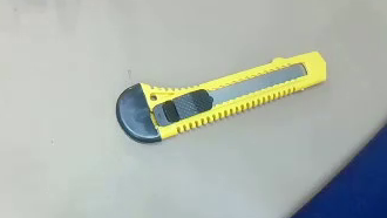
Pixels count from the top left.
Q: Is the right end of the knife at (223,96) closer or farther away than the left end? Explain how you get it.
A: Ends: right (327,67); left (120,128)
Axis, left to right (right, down, forward): [0.90, -0.28, 0.33]
Result: Farther away.
